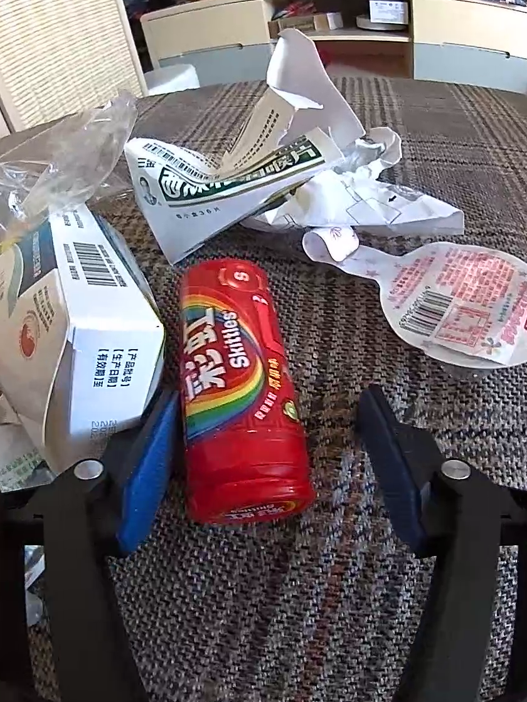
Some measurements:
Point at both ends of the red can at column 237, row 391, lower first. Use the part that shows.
column 249, row 522 and column 227, row 258
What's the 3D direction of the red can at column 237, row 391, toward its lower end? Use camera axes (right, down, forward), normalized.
(0.11, 0.81, -0.57)
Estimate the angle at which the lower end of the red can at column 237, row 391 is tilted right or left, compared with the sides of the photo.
5° right.
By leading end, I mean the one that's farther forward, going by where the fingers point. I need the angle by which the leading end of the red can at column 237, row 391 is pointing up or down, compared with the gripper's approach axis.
33° up.
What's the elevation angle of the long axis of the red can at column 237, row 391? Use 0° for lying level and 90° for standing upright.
0°.
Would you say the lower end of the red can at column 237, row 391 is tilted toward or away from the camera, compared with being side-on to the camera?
Toward.
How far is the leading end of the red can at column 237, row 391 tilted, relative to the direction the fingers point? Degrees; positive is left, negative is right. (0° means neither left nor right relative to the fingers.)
8
